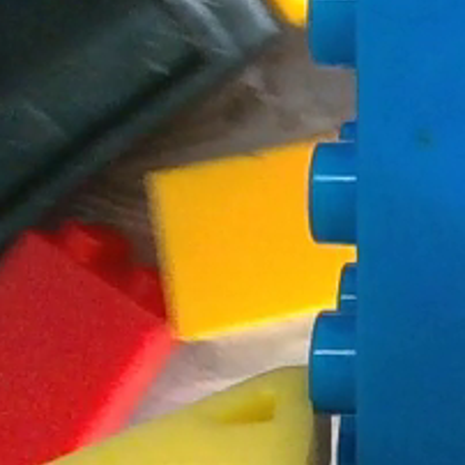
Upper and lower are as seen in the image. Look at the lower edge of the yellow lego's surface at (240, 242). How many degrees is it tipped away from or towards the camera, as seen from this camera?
towards by 1 deg
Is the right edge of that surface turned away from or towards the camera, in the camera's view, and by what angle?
towards by 9 deg
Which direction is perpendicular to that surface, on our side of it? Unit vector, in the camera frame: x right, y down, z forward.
[-0.16, -0.03, -0.99]
